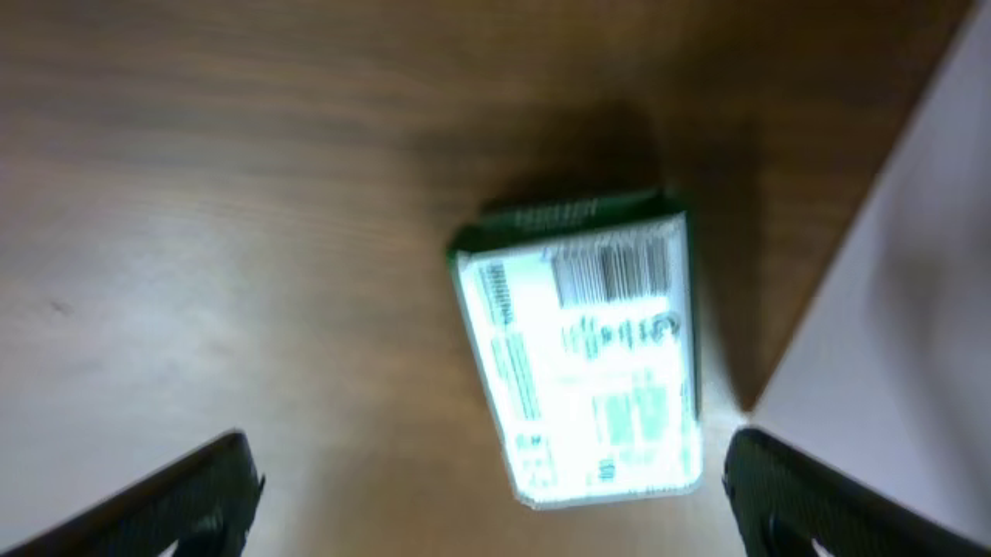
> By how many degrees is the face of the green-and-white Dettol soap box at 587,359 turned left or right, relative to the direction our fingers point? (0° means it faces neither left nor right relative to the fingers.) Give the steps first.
Normal (right, down, forward): (-0.09, 0.44, -0.90)
Fingers: (0.01, -0.44, 0.90)
Result: 5 deg left.
